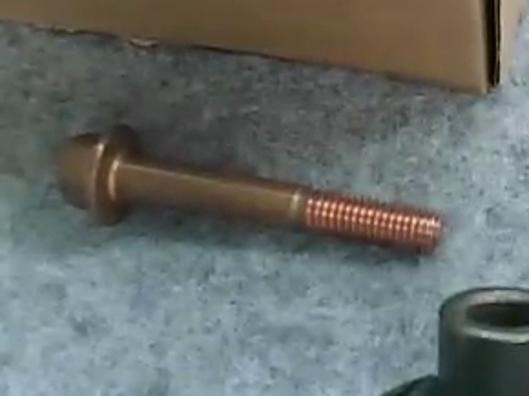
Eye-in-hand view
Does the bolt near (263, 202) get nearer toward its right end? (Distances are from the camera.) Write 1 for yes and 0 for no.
1
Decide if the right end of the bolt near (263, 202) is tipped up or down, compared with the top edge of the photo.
Down
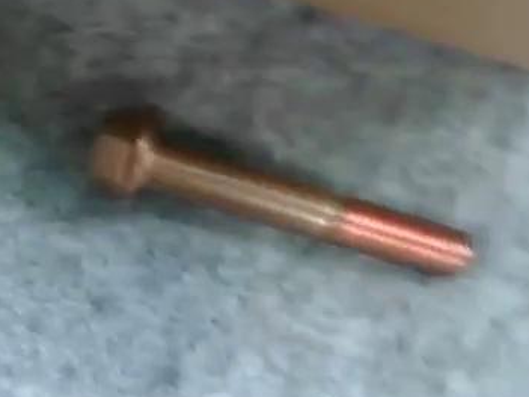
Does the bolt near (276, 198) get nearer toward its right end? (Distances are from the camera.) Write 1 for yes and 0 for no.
0
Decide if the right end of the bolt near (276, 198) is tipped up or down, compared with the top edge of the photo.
Down
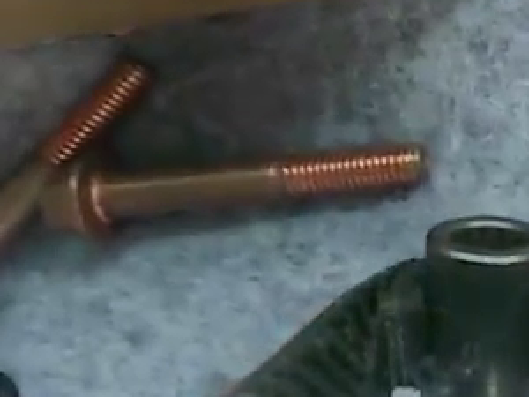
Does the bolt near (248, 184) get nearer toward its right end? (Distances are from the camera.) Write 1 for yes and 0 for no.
1
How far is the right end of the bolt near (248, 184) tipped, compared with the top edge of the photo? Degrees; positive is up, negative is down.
6
